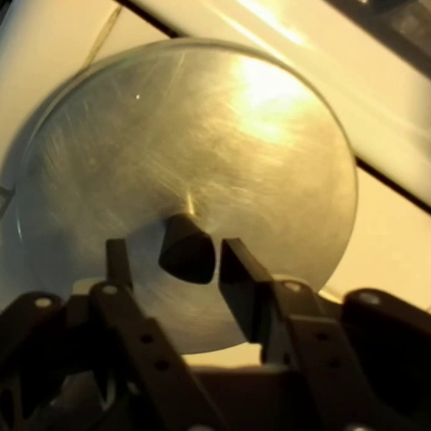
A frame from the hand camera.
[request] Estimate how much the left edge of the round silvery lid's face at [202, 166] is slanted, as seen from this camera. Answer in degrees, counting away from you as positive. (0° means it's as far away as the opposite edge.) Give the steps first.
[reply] Normal (right, down, forward): x=0.22, y=0.39, z=-0.89
Result: -12
